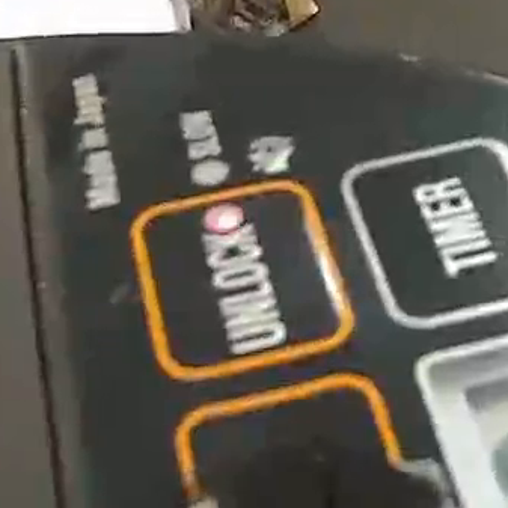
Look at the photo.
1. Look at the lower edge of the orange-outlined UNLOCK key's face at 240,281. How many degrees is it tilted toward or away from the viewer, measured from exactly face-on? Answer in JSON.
{"direction": "toward", "degrees": 40}
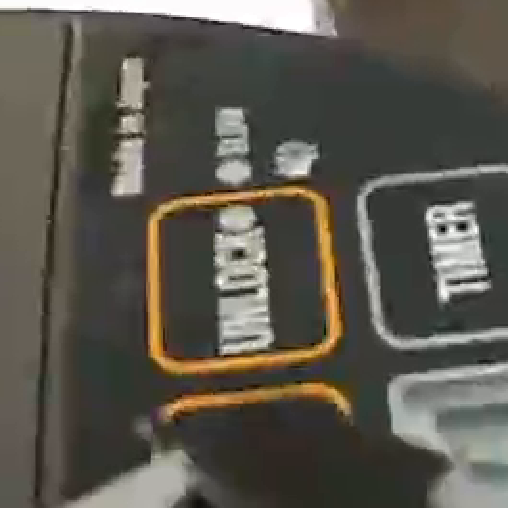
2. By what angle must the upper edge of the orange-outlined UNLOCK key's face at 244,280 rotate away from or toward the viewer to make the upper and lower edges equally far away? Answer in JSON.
{"turn": "toward", "degrees": 42}
